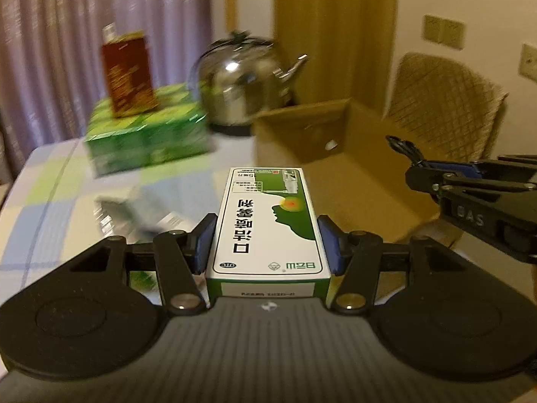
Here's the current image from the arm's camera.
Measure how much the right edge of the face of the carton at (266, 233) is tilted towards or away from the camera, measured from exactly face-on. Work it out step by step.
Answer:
Normal (right, down, forward): (0.03, -0.84, -0.54)
Result: 2° away.
